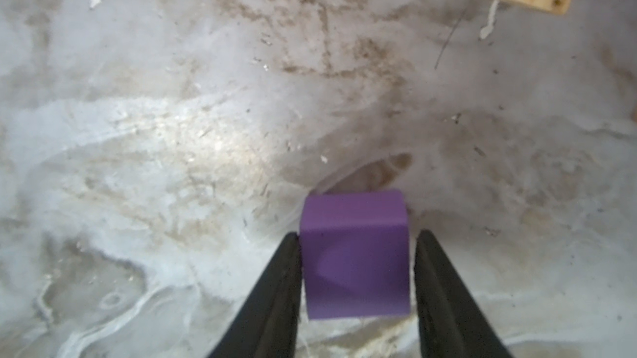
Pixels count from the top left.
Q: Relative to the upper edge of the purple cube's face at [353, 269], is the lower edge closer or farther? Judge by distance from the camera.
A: farther
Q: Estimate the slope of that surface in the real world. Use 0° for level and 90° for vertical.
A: 6°
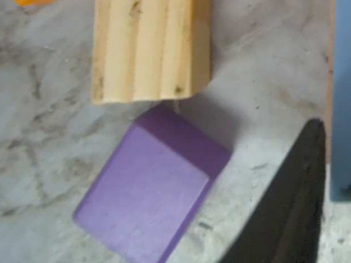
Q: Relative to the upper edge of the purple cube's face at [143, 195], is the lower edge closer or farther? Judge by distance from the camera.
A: farther
